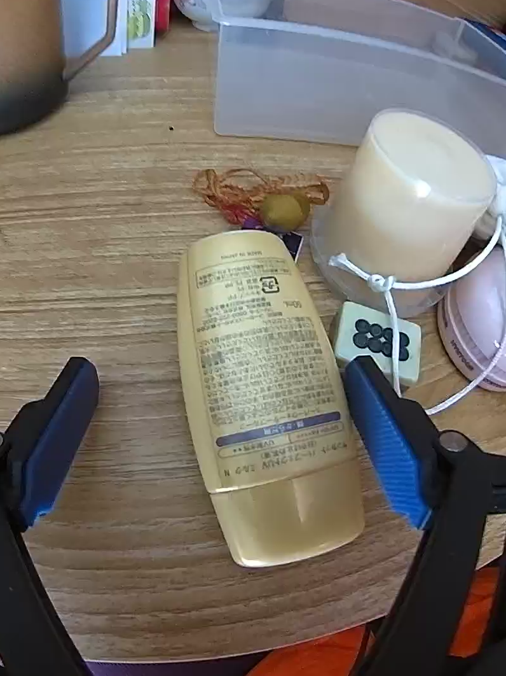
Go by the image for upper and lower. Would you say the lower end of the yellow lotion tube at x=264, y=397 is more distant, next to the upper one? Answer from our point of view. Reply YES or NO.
NO
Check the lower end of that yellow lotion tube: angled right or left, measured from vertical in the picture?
right
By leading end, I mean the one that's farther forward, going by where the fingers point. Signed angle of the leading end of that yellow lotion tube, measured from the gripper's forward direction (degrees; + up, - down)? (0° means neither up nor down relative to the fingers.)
42
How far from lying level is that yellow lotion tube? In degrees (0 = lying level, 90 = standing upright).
3 degrees
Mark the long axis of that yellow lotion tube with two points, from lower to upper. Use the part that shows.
x=300, y=561 and x=227, y=231
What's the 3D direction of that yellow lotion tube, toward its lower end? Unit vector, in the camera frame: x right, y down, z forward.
x=0.21, y=0.91, z=-0.35
